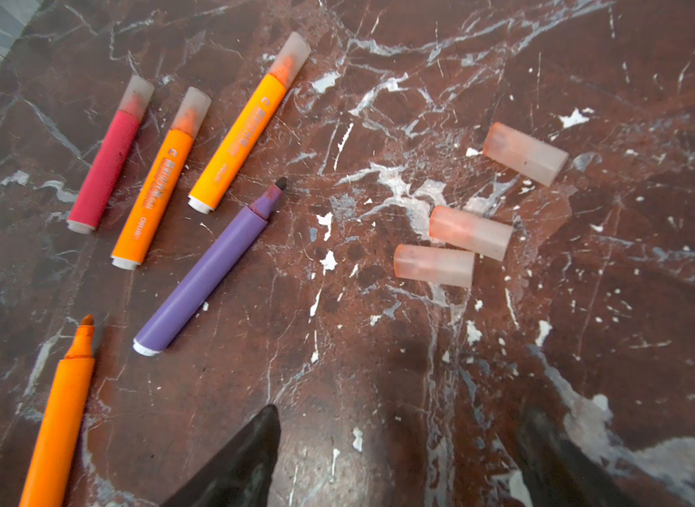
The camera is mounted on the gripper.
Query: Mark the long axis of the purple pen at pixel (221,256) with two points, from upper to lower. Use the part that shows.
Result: (285,178) and (141,354)
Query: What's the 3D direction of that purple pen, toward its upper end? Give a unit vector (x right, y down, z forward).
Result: x=0.63, y=-0.77, z=-0.02
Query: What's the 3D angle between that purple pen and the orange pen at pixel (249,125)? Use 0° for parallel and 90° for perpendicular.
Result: 13°
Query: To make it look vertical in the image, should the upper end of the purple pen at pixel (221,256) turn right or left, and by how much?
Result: turn it 39° left
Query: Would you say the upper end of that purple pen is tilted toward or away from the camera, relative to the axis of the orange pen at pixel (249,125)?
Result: toward the camera
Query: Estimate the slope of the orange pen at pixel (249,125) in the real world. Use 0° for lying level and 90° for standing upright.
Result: 0°
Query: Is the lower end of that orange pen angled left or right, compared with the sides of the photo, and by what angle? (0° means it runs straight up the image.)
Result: 31° left
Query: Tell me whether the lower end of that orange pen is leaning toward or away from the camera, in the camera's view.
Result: toward the camera
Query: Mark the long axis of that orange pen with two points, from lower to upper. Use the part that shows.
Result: (197,210) and (302,37)
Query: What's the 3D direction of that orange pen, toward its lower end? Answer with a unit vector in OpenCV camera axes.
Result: x=-0.47, y=0.88, z=-0.08
